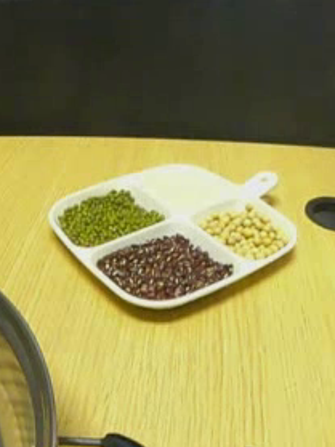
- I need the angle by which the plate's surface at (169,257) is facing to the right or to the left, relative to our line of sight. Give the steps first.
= Normal (right, down, forward): [-0.01, -0.81, -0.58]
Result: to the left by 1 deg
